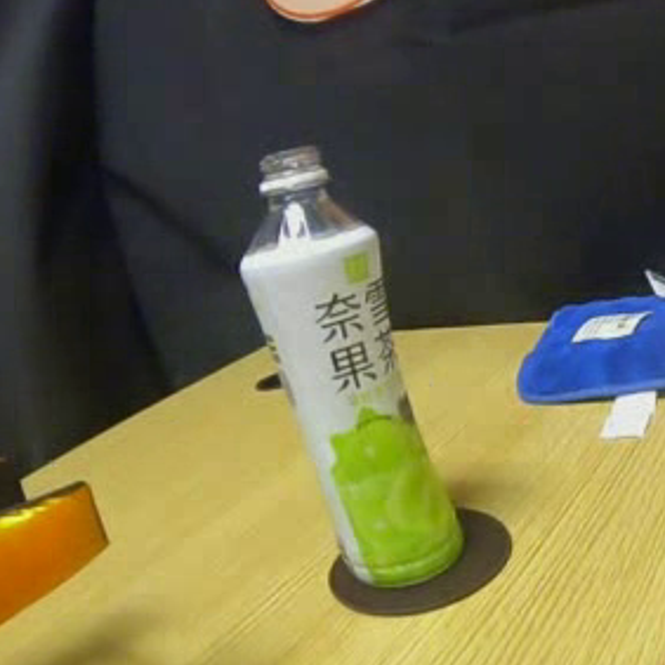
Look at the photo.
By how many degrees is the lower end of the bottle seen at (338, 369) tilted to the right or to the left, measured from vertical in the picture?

17 deg right

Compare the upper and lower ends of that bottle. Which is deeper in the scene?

lower

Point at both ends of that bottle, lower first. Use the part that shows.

(417, 583) and (288, 149)

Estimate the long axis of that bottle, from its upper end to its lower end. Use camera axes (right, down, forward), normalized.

[0.24, 0.94, 0.22]

